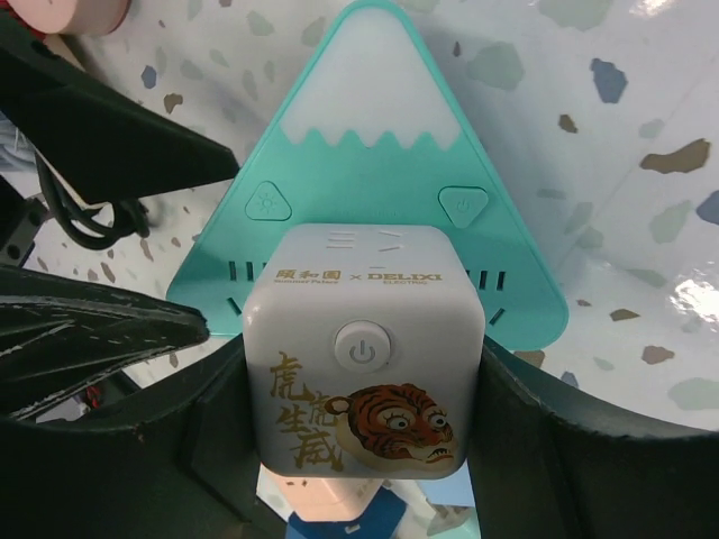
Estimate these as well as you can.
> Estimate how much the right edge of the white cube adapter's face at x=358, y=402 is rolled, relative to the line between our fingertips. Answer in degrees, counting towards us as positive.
0
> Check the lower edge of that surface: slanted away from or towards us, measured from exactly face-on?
Away
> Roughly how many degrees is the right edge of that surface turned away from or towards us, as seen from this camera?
2 degrees towards
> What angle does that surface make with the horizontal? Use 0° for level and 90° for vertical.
32 degrees
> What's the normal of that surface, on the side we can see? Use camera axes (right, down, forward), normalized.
(-0.03, 0.33, -0.94)
